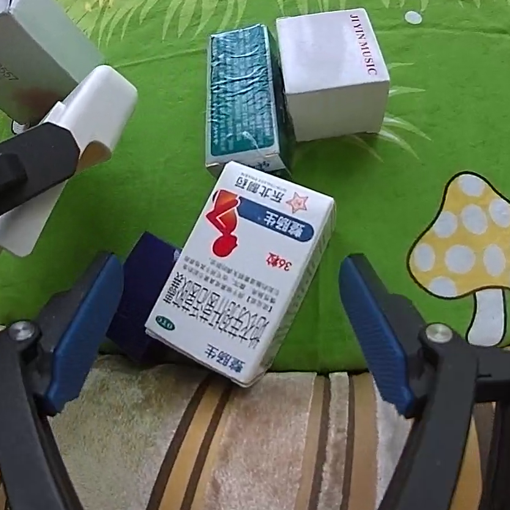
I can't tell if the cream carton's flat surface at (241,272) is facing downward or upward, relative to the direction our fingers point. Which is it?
Up.
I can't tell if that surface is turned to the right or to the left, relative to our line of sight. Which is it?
Left.
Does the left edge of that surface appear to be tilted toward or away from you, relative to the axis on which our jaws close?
Away.
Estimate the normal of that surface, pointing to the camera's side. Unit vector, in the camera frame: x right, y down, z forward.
(-0.20, -0.16, -0.97)
